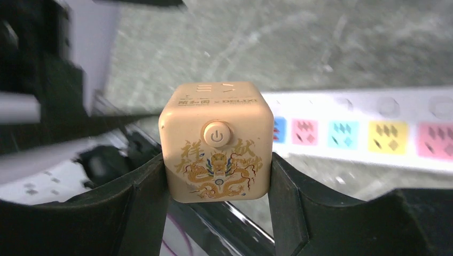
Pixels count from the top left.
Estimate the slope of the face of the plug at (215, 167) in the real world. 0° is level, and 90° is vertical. 42 deg
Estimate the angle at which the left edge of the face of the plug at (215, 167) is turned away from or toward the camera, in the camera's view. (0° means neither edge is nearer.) 0 deg
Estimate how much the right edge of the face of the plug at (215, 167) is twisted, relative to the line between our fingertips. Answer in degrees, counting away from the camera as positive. 4
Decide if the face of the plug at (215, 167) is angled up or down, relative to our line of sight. Down
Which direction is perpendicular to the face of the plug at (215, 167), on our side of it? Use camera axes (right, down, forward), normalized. [0.05, 0.38, -0.93]
